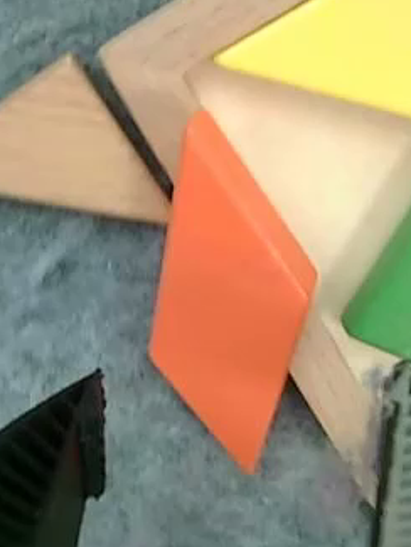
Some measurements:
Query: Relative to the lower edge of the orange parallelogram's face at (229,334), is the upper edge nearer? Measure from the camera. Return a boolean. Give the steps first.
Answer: Normal (right, down, forward): (-0.36, 0.51, -0.78)
Result: True
